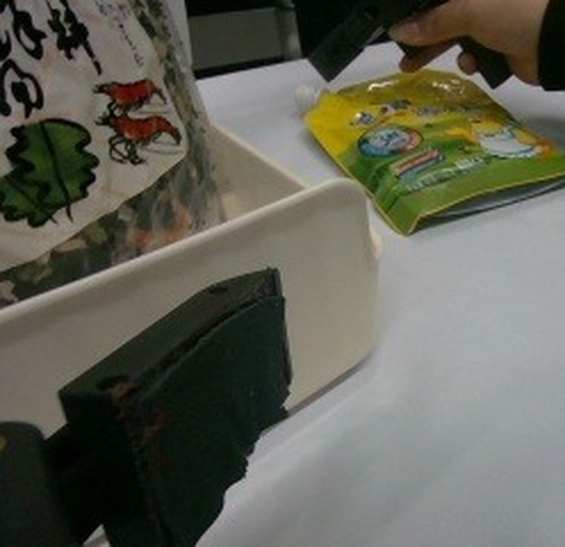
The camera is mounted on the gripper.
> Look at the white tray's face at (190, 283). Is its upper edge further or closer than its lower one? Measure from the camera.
closer
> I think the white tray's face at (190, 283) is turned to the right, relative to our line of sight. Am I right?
yep
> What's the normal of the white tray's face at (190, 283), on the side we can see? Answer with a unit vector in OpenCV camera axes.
[0.52, 0.52, -0.67]
